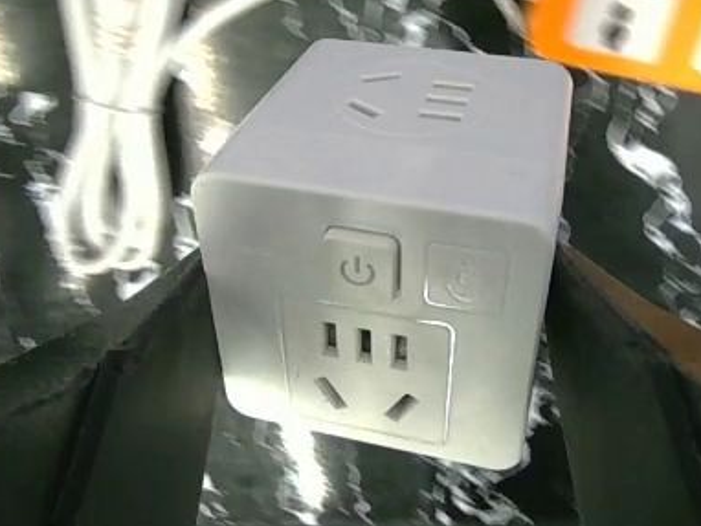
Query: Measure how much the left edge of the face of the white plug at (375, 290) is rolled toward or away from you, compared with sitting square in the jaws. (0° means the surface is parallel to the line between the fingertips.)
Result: 13° away
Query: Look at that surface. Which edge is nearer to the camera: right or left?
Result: Right
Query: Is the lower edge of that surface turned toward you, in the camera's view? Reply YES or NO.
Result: NO
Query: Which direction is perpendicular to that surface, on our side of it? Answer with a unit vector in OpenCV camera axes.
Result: (-0.27, 0.60, -0.75)
